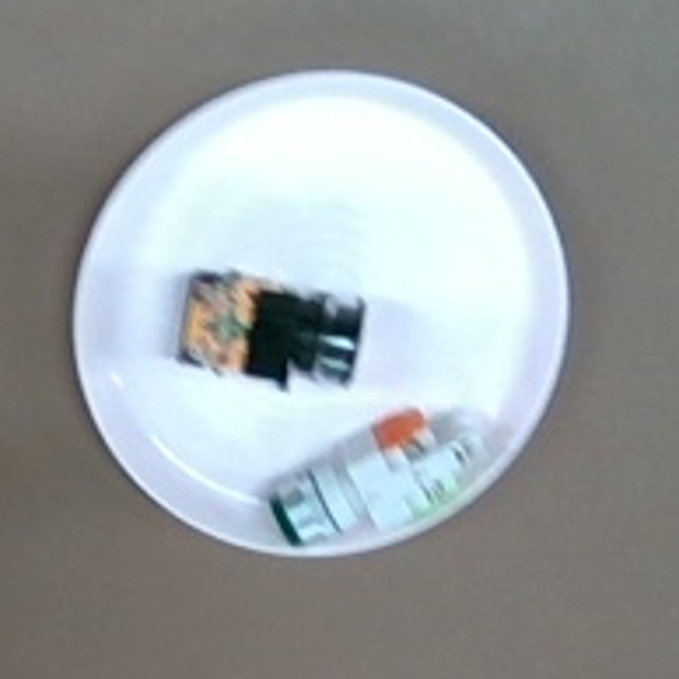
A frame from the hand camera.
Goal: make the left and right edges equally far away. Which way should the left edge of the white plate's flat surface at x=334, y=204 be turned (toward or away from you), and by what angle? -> turn it 5 degrees away from me
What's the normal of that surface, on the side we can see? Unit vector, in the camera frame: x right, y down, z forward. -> x=0.08, y=0.22, z=-0.97
